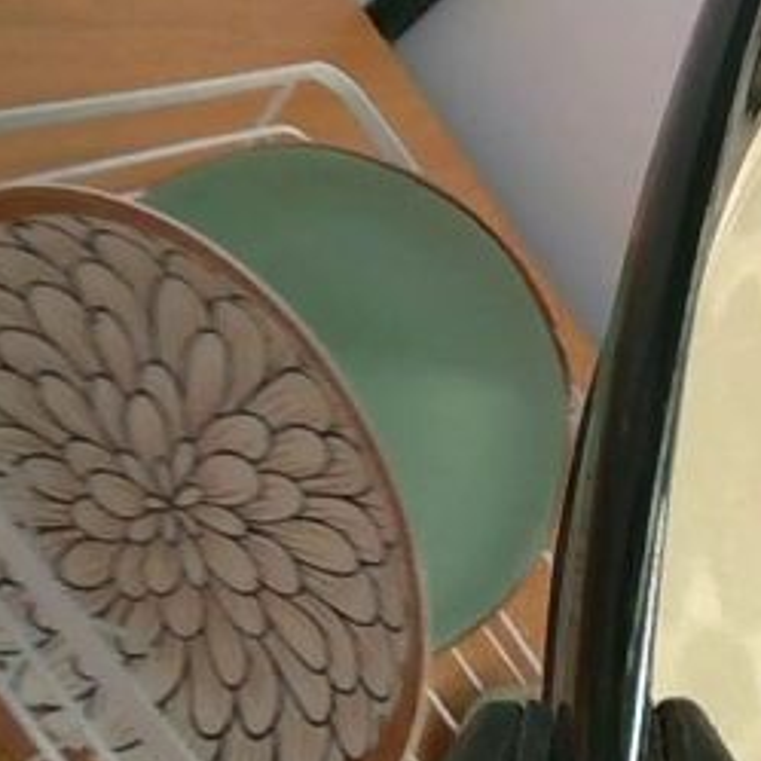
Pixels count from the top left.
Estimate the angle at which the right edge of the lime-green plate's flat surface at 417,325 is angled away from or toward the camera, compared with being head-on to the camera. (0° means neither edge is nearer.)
Toward by 14 deg.
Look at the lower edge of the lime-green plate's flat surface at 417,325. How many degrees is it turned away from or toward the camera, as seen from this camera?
Away by 10 deg.
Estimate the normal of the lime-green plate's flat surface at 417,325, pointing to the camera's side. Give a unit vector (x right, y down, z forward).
[-0.27, 0.21, -0.94]
